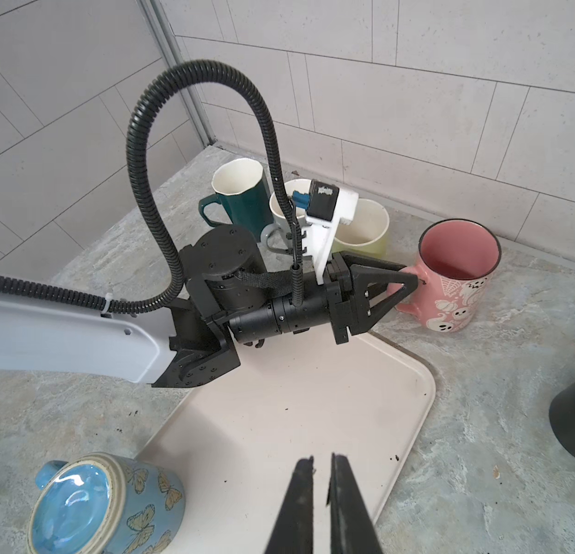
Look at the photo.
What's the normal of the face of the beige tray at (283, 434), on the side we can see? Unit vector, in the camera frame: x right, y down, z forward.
x=-0.22, y=-0.60, z=-0.77
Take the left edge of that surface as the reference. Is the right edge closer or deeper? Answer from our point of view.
Closer
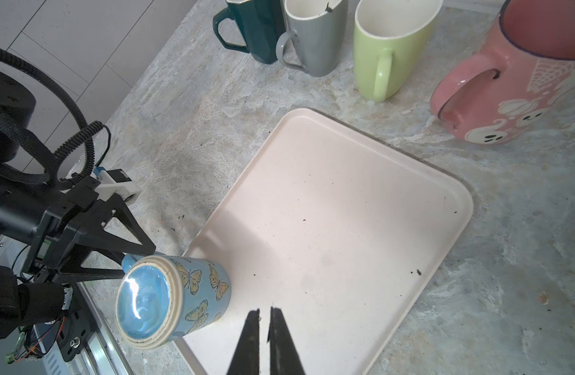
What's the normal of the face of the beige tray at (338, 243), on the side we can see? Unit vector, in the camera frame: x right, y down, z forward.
x=-0.21, y=-0.34, z=-0.92
